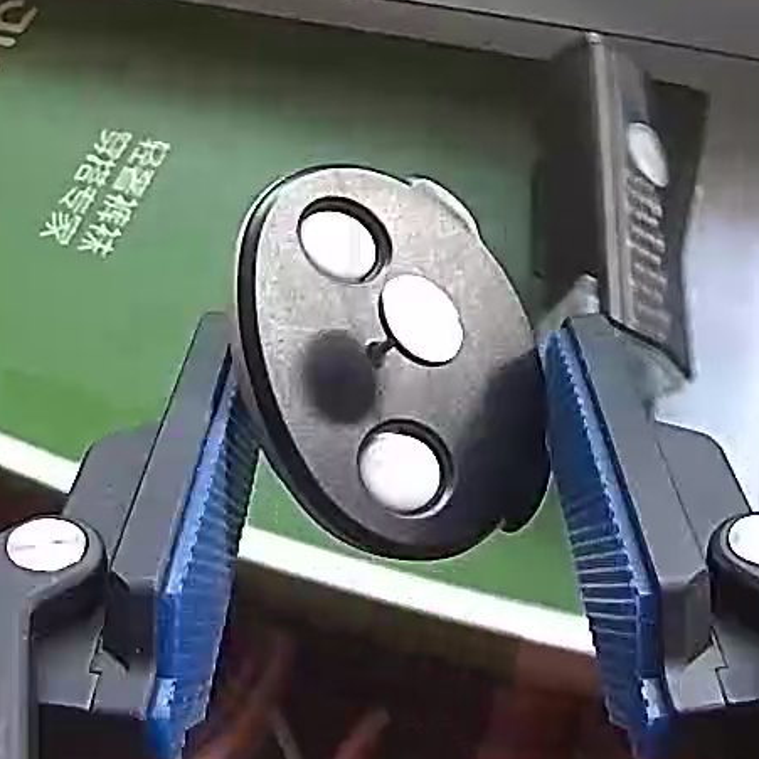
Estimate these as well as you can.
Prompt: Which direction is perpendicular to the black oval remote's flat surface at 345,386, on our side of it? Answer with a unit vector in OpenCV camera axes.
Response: x=0.37, y=-0.33, z=-0.86

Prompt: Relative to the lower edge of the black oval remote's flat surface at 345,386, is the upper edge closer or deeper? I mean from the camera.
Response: deeper

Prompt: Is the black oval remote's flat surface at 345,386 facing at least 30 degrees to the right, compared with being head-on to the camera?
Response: nope

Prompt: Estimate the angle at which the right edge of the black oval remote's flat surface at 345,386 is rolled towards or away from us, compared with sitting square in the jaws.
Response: 22 degrees away

